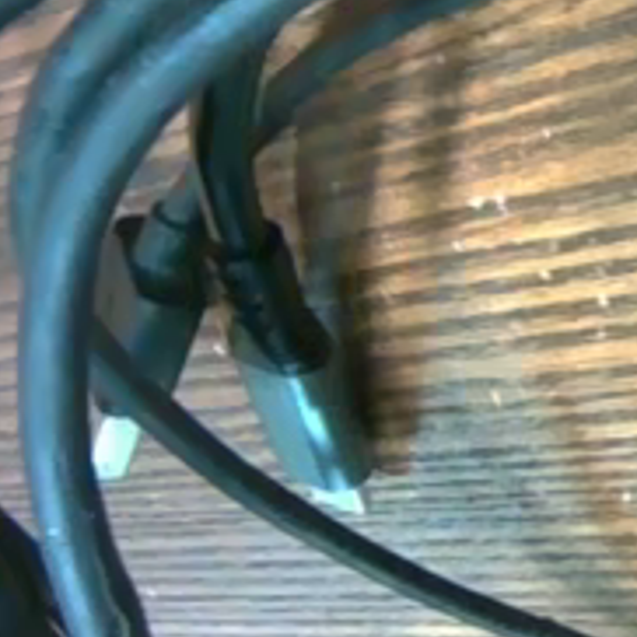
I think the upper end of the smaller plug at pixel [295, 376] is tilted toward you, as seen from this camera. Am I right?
yes
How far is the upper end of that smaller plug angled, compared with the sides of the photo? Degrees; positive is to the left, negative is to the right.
21
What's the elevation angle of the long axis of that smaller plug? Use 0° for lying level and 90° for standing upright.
5 deg
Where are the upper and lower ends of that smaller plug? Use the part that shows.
[239, 234] and [350, 516]
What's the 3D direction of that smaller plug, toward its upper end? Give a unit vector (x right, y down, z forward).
(-0.26, -0.79, -0.55)
